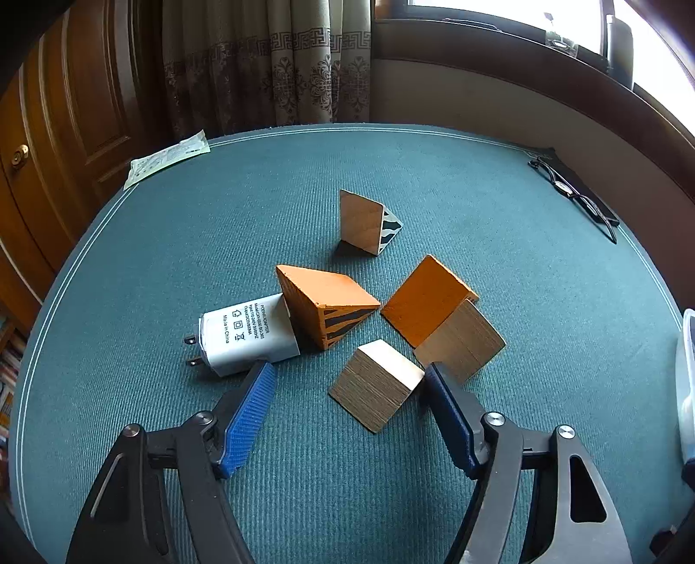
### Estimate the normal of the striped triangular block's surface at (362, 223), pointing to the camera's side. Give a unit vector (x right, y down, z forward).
x=-0.57, y=0.64, z=-0.52

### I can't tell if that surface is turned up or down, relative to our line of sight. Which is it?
Down

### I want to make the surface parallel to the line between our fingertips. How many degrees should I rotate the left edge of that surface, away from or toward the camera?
Turn it toward the camera by 35°

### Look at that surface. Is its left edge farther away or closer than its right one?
Farther away

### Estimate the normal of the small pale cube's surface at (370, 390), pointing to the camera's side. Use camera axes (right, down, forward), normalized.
x=-0.46, y=0.00, z=-0.89

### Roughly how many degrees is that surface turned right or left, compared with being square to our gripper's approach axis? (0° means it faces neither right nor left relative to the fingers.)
Left by 29°

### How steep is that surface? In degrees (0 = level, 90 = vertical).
47°

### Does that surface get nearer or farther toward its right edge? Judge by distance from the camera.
Nearer

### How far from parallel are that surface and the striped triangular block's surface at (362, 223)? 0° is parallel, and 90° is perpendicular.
44°

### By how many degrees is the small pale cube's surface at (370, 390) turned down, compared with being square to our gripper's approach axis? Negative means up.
-13

